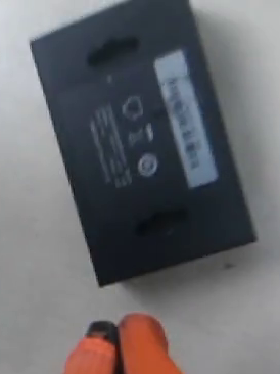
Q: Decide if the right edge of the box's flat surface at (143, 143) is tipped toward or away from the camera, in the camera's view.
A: toward
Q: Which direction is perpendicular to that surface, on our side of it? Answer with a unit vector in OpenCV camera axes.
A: [-0.16, -0.02, -0.99]
